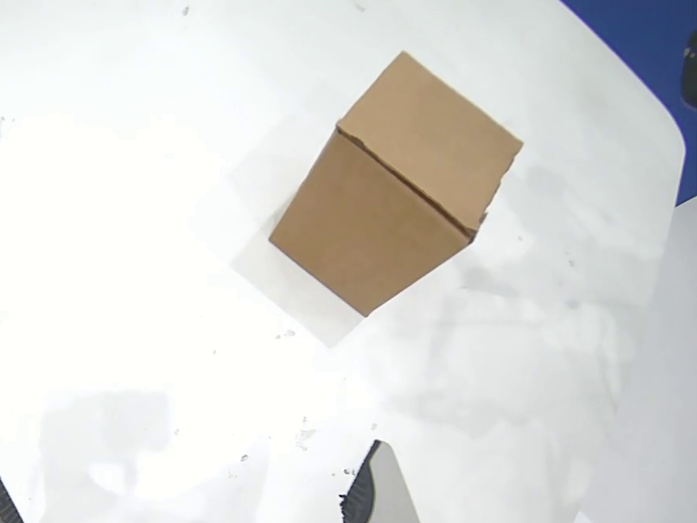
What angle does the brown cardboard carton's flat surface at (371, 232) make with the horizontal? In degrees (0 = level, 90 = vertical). 90 degrees
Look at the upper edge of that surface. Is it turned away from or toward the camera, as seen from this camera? toward
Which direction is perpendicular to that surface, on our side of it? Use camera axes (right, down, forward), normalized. [-0.37, 0.60, -0.70]
